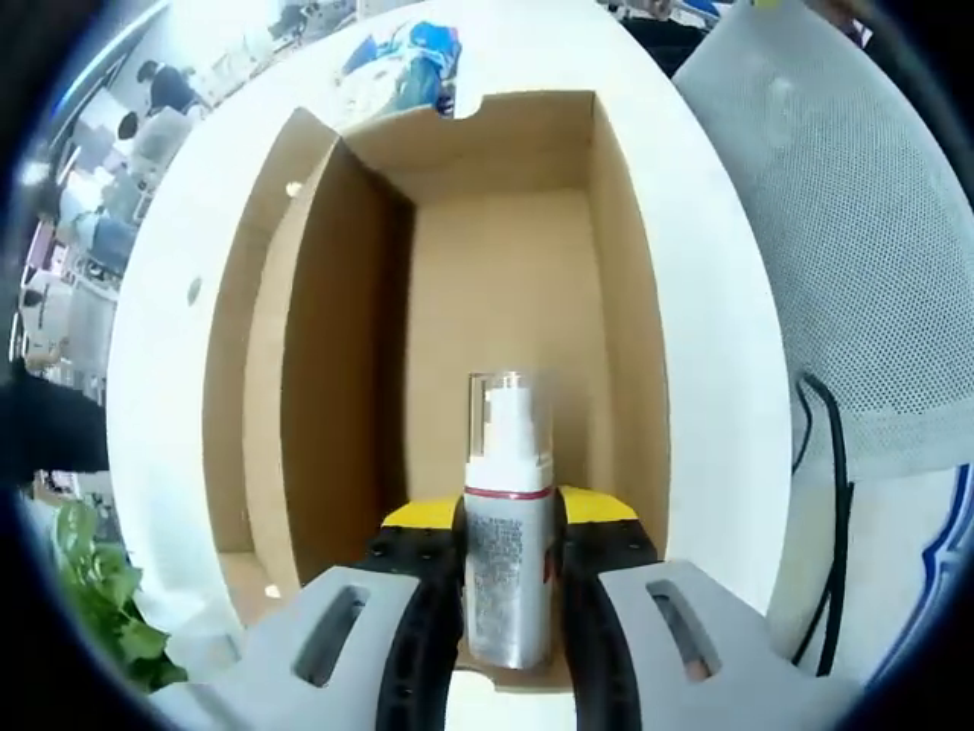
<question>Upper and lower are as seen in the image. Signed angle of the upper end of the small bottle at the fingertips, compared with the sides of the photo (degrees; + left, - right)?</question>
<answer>-1</answer>
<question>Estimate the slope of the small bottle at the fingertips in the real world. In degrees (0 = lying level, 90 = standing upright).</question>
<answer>6°.</answer>
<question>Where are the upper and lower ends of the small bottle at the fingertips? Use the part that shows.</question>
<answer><509, 372> and <506, 668></answer>
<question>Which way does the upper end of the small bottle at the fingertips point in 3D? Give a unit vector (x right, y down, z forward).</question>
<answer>x=0.02, y=-0.97, z=0.25</answer>
